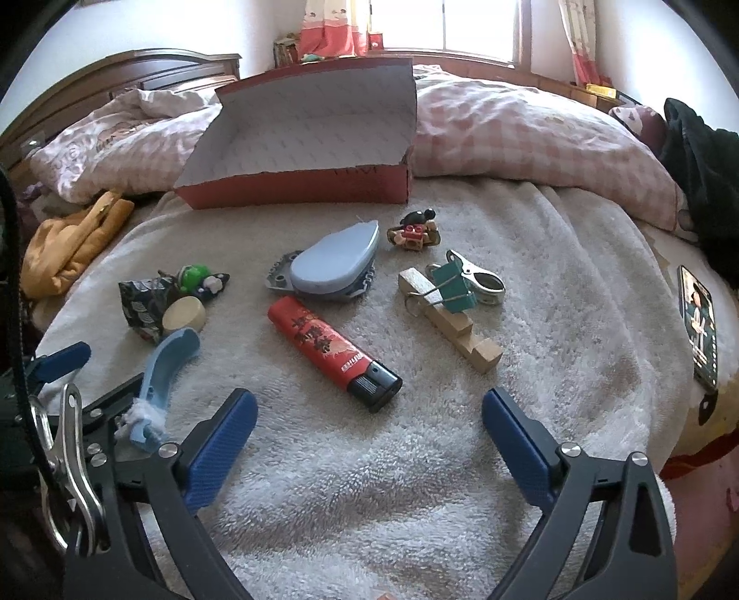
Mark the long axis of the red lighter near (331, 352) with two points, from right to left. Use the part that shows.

(390, 400) and (273, 302)

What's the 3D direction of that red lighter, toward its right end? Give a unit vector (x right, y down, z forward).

(0.72, 0.46, -0.51)

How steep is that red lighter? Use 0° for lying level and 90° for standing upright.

1 degree

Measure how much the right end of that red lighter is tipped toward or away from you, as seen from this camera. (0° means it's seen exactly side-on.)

toward by 33 degrees

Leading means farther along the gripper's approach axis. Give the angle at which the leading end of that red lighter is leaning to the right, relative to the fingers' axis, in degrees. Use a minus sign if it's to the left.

-50

